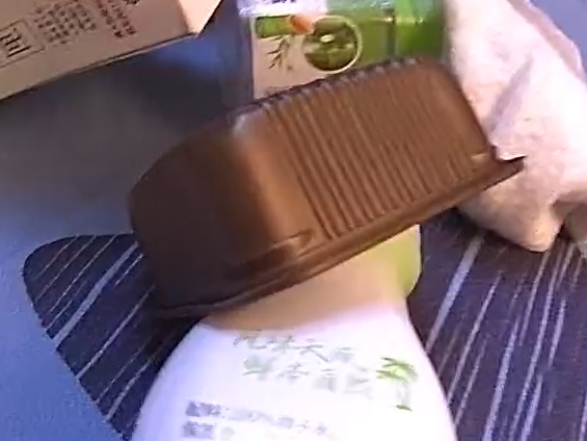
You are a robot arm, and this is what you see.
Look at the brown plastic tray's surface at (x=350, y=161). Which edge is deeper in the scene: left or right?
right
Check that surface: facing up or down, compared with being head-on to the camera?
up
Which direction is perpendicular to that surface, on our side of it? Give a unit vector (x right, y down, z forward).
x=0.33, y=-0.29, z=-0.90
